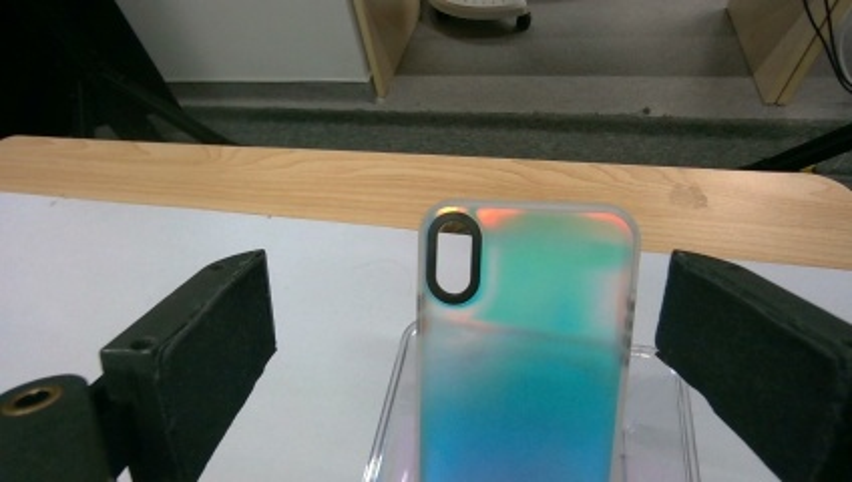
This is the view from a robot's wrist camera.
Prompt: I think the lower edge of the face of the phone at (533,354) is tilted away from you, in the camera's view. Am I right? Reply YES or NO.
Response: YES

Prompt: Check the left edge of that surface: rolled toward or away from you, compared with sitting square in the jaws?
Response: away

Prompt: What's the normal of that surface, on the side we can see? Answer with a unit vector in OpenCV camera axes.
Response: [-0.20, 0.10, -0.97]

